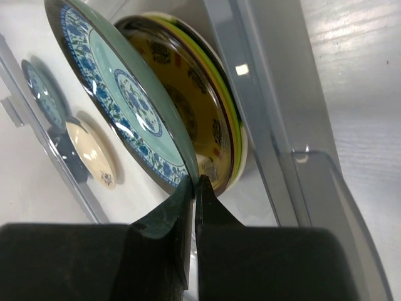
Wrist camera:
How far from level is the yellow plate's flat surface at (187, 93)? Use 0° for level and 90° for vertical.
2 degrees.

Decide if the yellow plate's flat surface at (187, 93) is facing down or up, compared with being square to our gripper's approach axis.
Up.

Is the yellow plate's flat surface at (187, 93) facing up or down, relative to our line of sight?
Down.

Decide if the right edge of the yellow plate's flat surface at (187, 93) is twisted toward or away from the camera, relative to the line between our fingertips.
Toward.

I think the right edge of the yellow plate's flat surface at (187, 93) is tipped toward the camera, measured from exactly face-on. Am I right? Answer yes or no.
Yes.

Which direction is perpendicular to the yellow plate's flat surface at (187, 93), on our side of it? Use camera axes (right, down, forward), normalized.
(-0.66, 0.47, -0.59)

